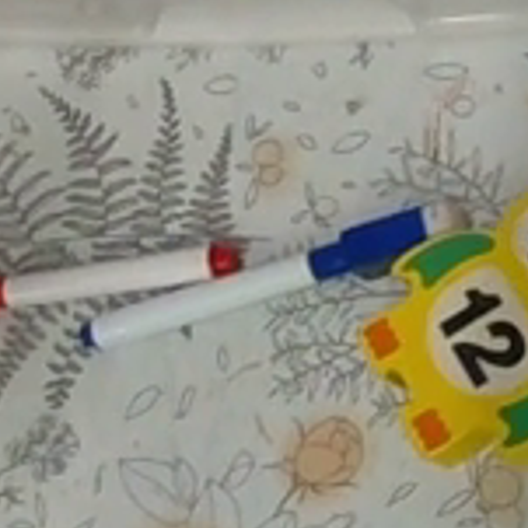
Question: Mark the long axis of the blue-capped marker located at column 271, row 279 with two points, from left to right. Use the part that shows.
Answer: column 81, row 342 and column 464, row 214

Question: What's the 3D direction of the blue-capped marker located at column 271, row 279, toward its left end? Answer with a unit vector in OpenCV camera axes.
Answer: (-0.86, 0.29, 0.42)

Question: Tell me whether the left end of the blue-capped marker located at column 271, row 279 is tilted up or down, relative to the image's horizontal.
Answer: Down.

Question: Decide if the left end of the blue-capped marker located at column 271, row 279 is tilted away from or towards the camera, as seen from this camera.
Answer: Away.

